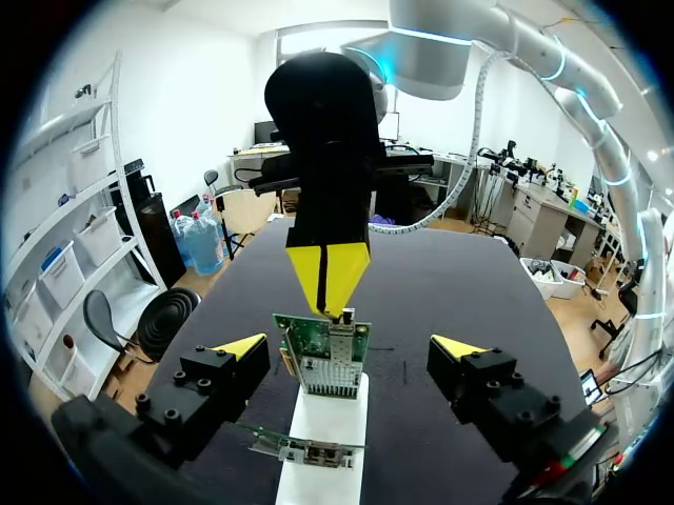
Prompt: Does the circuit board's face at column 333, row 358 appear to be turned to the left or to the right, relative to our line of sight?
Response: To the left

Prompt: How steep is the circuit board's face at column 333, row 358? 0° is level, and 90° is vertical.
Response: 88 degrees

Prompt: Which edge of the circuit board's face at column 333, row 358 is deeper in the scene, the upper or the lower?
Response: The lower edge

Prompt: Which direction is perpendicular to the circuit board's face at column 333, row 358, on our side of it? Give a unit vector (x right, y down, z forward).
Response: (-0.12, 0.52, -0.84)

